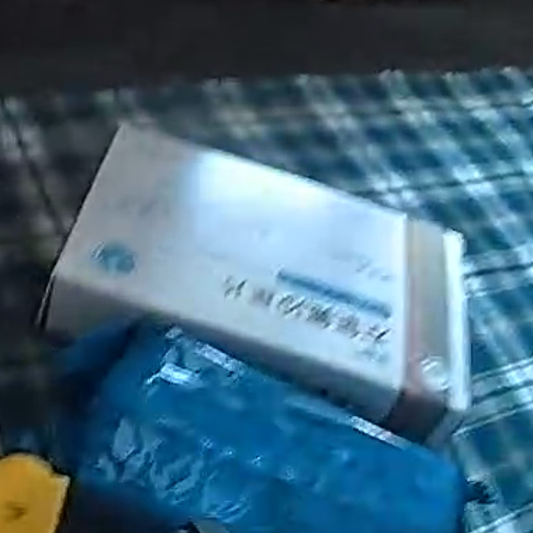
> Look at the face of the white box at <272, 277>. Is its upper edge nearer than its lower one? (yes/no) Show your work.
Normal (right, down, forward): (0.29, -0.69, -0.66)
Result: No
